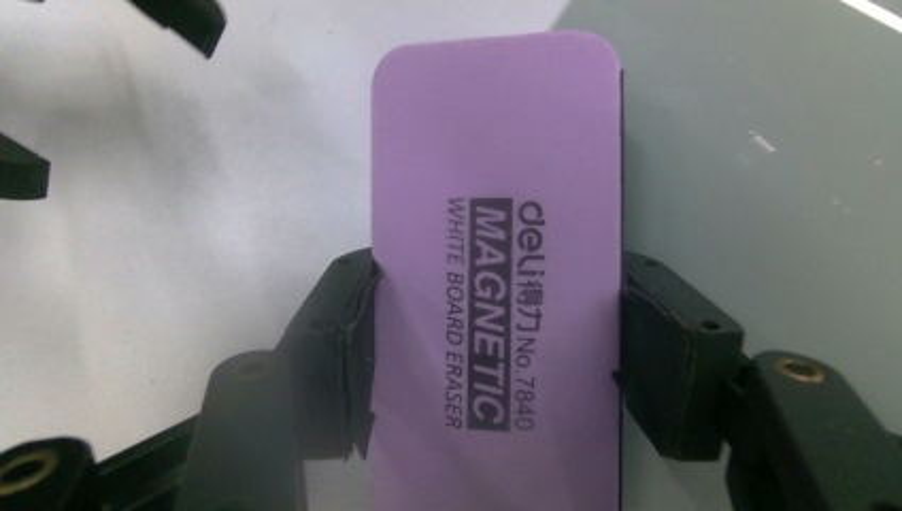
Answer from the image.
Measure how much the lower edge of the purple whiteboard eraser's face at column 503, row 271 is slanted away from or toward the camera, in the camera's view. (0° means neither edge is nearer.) 0°
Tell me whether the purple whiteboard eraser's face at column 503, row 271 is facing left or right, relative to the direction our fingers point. left
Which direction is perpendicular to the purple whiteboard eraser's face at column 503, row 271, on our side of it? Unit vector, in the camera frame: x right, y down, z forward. x=-0.20, y=-0.04, z=-0.98
